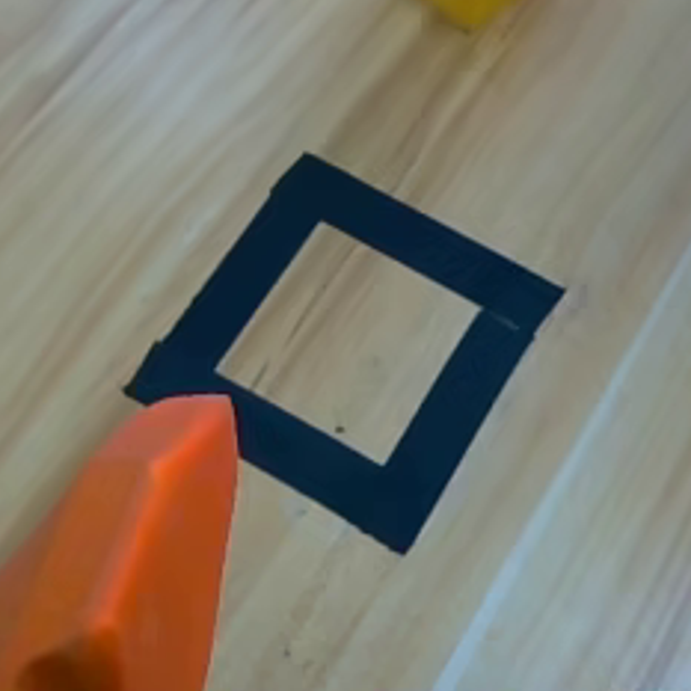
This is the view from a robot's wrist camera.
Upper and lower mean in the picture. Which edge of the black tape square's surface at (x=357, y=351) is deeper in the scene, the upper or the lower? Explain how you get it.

Normal (right, down, forward): x=-0.09, y=-0.40, z=-0.91
Result: Upper

